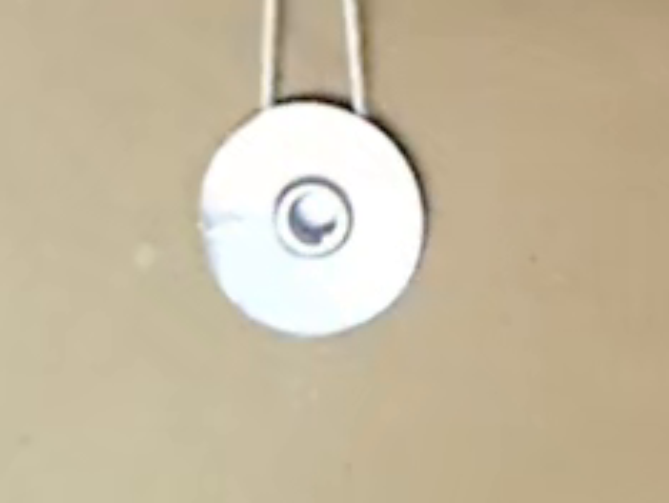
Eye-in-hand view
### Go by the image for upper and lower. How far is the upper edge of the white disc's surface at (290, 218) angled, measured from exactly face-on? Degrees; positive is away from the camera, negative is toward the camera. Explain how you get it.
Normal (right, down, forward): (-0.16, 0.42, -0.89)
Result: -24

